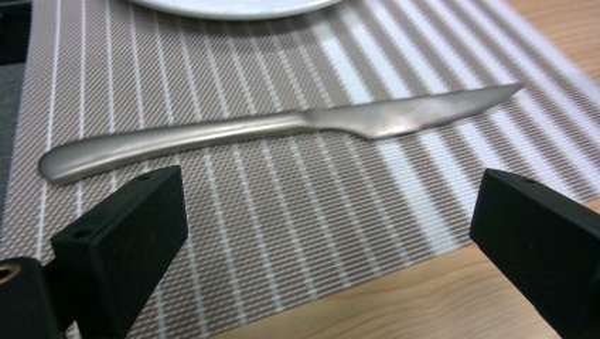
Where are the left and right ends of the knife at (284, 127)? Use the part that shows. (34, 156) and (523, 100)
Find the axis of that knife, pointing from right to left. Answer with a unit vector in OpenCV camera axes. (-0.97, 0.14, -0.18)
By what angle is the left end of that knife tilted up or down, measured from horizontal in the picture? Down by 7°.
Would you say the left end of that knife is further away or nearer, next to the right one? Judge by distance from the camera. Nearer.
